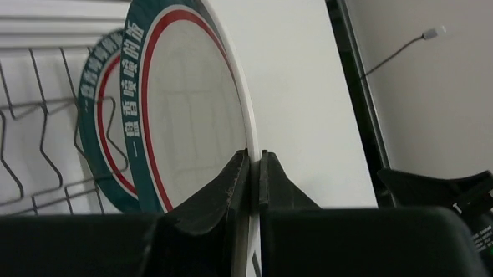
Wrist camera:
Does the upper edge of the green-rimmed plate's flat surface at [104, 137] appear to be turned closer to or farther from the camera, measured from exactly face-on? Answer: closer
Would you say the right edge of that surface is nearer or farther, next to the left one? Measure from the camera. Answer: nearer
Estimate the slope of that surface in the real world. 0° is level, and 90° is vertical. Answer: 65°
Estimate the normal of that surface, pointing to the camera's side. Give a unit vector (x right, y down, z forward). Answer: [-0.41, 0.18, -0.90]
